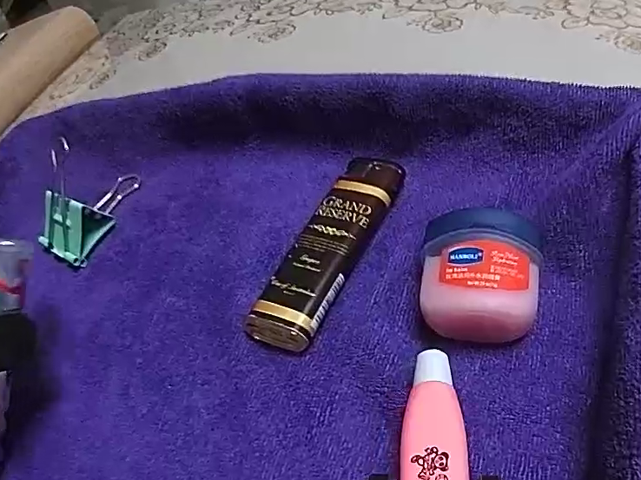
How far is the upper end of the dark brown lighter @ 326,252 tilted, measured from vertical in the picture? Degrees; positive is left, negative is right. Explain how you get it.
Ends: upper 386,156; lower 269,350
Result: -31

